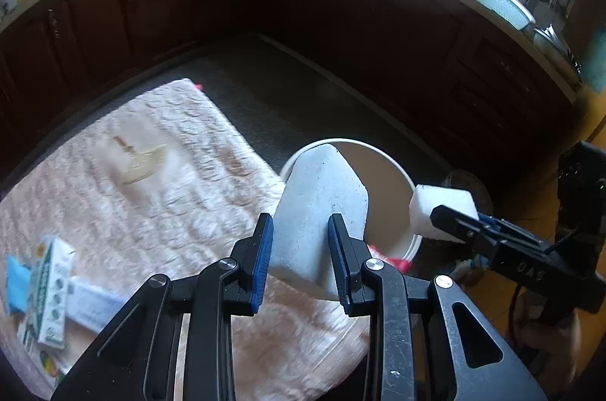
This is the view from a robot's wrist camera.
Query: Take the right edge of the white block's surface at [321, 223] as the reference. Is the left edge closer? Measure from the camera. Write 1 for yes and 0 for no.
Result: 1
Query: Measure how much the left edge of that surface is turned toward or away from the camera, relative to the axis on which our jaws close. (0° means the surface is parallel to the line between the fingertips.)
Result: Toward the camera by 44 deg.
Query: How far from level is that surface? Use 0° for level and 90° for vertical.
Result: 39 deg.
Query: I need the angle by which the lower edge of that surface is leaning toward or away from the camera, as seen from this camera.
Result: Toward the camera by 9 deg.
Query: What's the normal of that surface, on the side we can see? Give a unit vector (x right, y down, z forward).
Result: (0.72, -0.16, -0.68)
